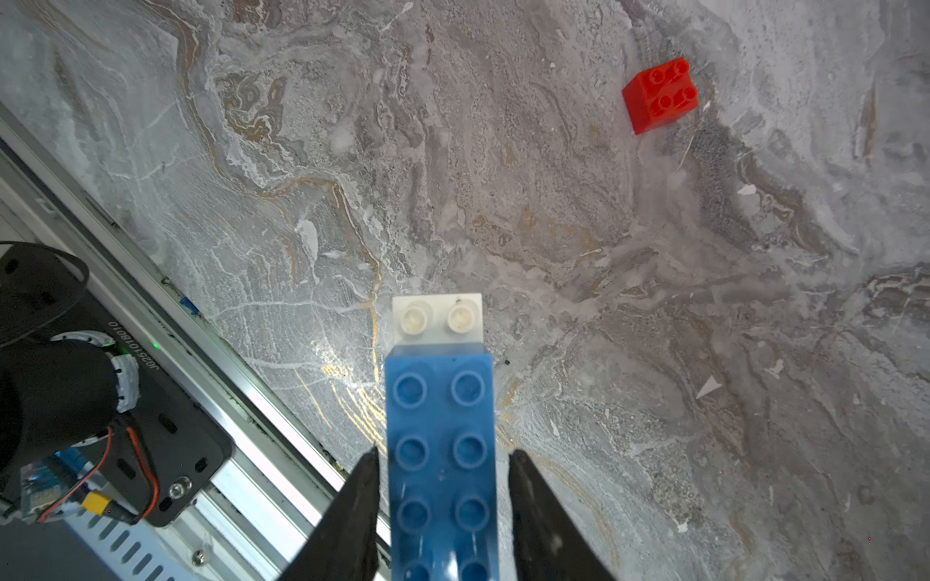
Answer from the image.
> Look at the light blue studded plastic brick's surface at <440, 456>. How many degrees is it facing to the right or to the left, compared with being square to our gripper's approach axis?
right by 1°
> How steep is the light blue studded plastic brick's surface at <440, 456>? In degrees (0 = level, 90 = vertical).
4°
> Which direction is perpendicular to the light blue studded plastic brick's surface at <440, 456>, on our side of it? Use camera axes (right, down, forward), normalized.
[0.07, -0.06, -1.00]
